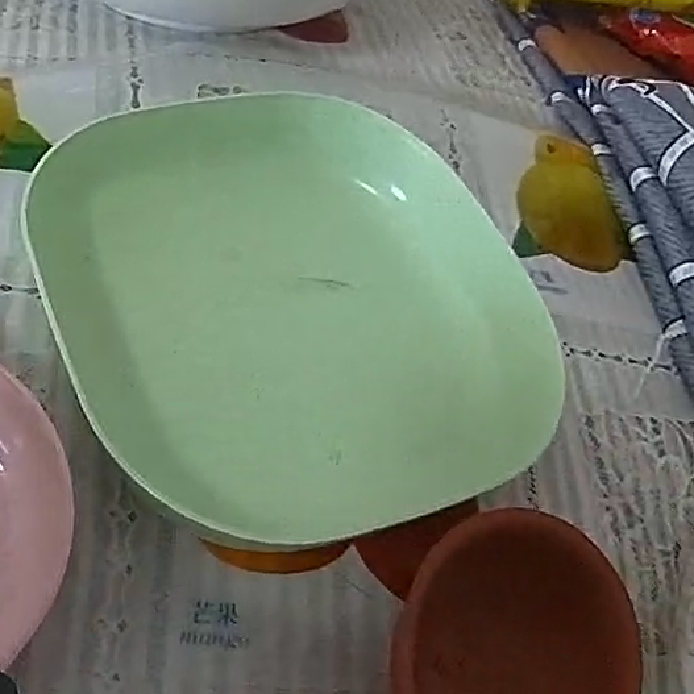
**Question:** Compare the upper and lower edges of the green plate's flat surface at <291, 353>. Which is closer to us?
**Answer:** lower

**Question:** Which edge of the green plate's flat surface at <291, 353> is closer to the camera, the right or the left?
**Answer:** left

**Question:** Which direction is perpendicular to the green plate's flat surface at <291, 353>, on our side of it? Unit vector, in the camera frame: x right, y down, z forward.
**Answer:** x=0.31, y=-0.57, z=-0.76

